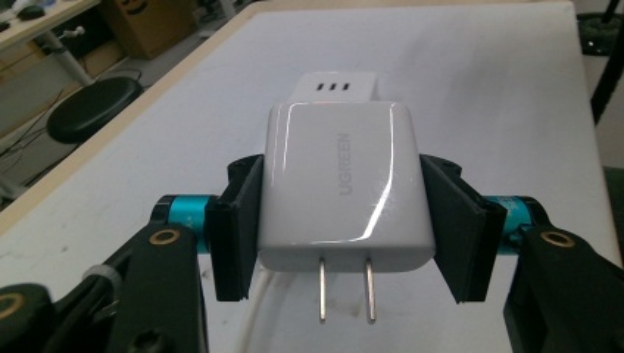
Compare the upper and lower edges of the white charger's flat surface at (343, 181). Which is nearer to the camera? lower
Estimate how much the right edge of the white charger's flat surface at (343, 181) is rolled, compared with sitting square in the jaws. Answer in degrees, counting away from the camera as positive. -1
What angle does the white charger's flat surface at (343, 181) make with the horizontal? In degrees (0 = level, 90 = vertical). 18 deg
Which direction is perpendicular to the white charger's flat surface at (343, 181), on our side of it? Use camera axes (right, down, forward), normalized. x=-0.02, y=-0.50, z=-0.87
